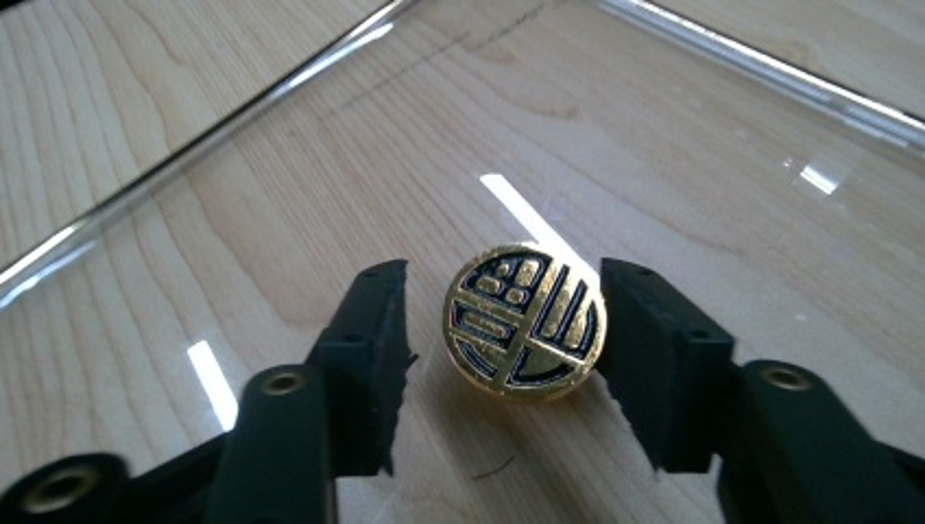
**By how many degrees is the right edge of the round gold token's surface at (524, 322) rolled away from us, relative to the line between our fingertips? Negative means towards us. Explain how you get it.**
Normal (right, down, forward): x=-0.07, y=-0.43, z=-0.90
Line between the fingertips: x=1.00, y=0.01, z=0.01
Result: -5

